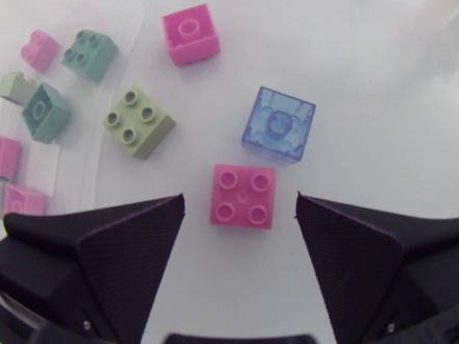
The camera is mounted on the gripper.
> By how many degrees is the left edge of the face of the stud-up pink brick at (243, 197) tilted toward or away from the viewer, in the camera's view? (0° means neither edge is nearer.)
Toward by 3 deg
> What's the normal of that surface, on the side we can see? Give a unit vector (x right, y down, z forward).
x=0.00, y=-0.06, z=-1.00
